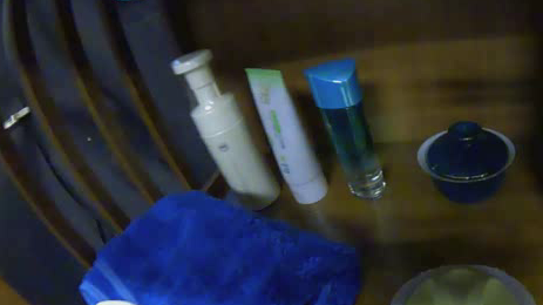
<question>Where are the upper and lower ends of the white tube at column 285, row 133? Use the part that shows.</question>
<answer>column 261, row 64 and column 314, row 202</answer>
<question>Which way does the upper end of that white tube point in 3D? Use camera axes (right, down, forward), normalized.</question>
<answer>(-0.35, -0.85, -0.39)</answer>
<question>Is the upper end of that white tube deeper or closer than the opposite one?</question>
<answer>Closer.</answer>
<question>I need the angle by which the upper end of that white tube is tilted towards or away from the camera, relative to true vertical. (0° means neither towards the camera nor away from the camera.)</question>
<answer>Away by 5°.</answer>
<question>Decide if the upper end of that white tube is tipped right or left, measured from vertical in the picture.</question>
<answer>Left.</answer>
